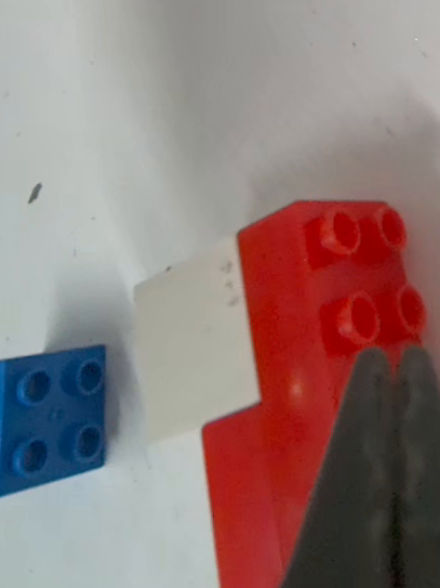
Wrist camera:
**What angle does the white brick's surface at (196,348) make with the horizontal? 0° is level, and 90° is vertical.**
4 degrees

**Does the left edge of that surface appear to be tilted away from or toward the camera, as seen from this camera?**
away

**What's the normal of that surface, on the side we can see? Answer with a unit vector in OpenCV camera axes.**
x=-0.79, y=0.08, z=-0.61

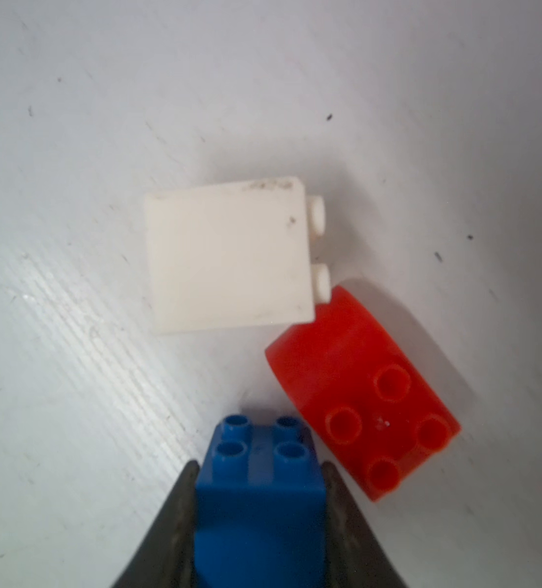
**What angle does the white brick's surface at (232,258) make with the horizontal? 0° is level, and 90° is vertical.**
1 degree

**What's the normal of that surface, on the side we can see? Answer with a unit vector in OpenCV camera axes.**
x=0.01, y=0.08, z=-1.00

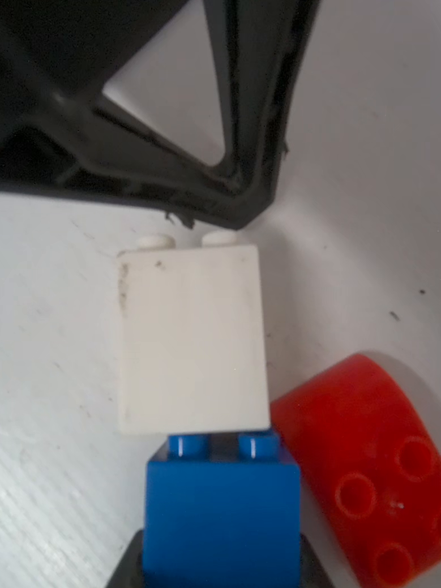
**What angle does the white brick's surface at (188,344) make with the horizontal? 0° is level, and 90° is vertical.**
1 degree

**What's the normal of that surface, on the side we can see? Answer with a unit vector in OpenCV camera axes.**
x=0.02, y=-0.23, z=-0.97

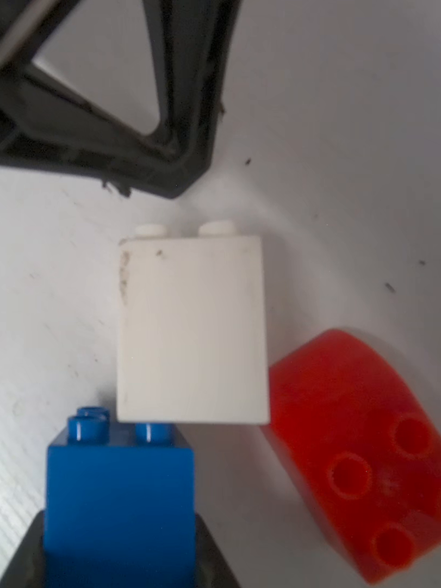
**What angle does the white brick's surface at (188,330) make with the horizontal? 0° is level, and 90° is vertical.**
1 degree

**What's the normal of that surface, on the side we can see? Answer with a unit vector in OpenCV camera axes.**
x=0.18, y=-0.18, z=-0.97

